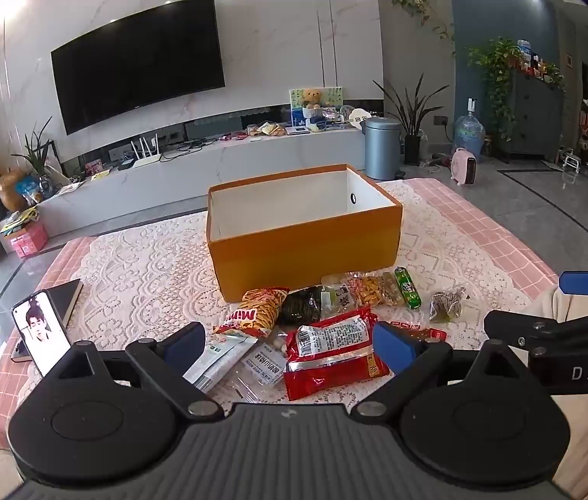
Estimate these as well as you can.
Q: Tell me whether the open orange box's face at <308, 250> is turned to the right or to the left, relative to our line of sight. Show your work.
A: Normal (right, down, forward): (0.24, 0.54, -0.80)
Result: To the right.
